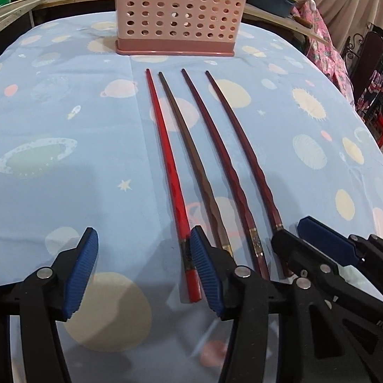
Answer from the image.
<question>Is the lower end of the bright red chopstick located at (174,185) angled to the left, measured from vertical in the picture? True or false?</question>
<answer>False.</answer>
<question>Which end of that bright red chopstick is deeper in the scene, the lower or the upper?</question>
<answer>The upper end.</answer>
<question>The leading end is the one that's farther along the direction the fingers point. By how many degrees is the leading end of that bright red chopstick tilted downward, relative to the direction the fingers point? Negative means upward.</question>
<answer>-42</answer>
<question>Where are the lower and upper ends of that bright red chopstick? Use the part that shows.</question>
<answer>(195,302) and (147,69)</answer>
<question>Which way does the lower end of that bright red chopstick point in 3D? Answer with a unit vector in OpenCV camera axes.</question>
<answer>(0.22, 0.88, -0.43)</answer>
